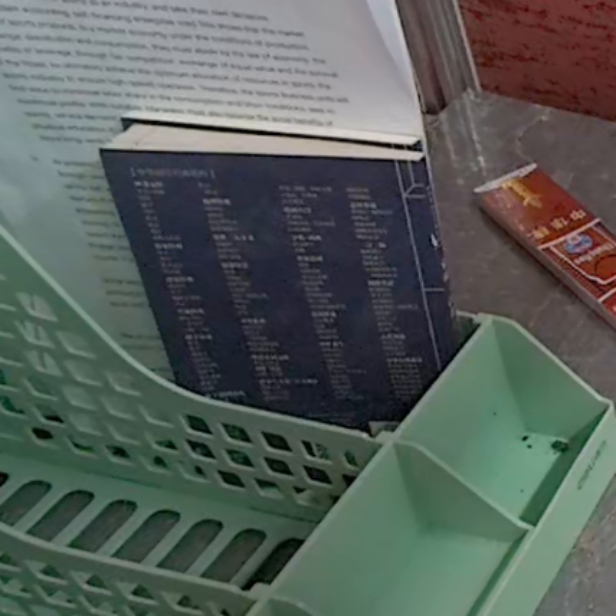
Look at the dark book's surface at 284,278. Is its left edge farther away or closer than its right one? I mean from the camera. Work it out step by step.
Normal (right, down, forward): x=-0.37, y=0.52, z=-0.77
Result: Farther away.

